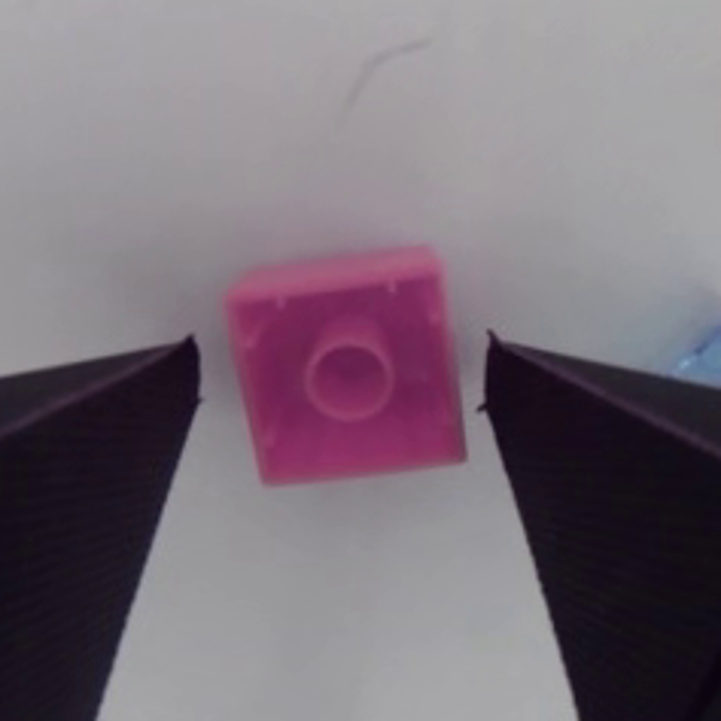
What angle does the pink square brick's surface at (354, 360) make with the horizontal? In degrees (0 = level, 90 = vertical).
2 deg

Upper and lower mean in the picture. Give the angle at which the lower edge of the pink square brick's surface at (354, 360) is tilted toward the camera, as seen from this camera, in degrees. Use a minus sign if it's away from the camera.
-20

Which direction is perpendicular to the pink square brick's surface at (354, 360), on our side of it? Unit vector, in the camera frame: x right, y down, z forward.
(-0.04, 0.34, -0.94)

